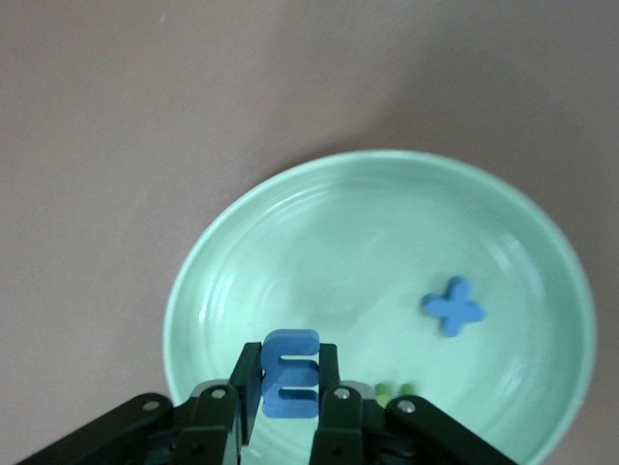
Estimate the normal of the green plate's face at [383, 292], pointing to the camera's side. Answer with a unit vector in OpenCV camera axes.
x=-0.07, y=0.26, z=-0.96
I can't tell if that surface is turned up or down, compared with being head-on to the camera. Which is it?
Down
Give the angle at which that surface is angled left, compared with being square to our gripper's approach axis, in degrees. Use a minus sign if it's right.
3
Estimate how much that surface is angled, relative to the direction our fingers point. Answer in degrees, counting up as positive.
-11
